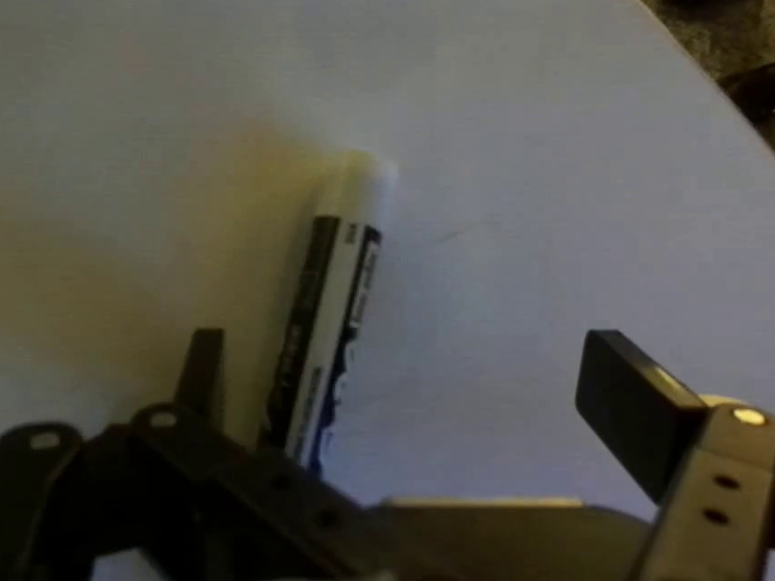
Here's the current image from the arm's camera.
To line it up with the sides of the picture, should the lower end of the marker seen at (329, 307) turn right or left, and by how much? Turn it 14° right.
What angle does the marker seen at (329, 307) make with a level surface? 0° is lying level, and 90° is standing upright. 2°.
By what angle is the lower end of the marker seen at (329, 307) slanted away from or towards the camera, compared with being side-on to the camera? 8° towards the camera.
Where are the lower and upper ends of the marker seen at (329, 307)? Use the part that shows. (288, 466) and (368, 153)
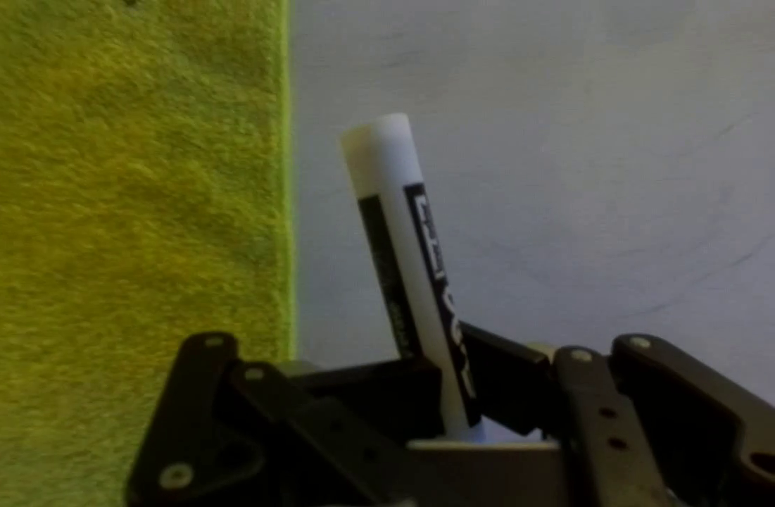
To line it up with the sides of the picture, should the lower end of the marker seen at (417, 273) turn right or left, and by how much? Turn it 17° left.
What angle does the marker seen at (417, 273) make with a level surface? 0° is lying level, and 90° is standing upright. 2°.
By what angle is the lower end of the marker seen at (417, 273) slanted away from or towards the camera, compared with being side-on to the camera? 9° away from the camera.
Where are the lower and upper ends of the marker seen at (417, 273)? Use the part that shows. (468, 435) and (369, 120)
